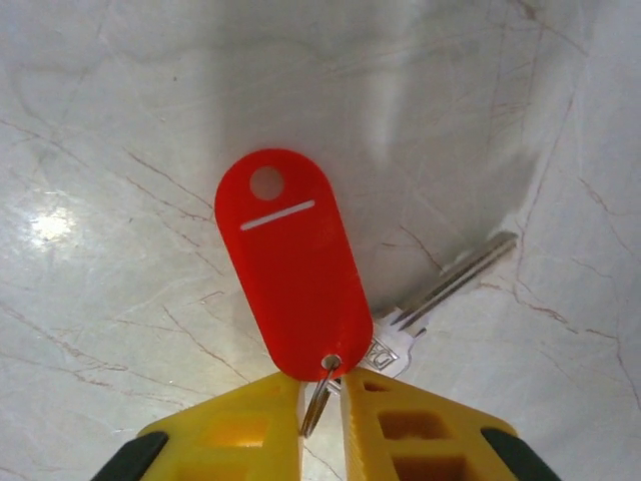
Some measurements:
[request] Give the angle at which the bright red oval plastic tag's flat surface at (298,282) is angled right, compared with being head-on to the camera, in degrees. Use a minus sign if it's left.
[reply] 2
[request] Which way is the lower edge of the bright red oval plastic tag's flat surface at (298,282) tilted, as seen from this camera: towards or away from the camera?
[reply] away from the camera
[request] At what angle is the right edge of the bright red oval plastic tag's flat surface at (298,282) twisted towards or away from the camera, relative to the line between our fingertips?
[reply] 5 degrees away from the camera
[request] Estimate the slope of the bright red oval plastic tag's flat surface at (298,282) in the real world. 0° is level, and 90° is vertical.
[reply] 9 degrees
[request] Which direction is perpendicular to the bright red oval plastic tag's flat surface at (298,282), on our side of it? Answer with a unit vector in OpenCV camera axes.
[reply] [0.09, 0.24, -0.97]
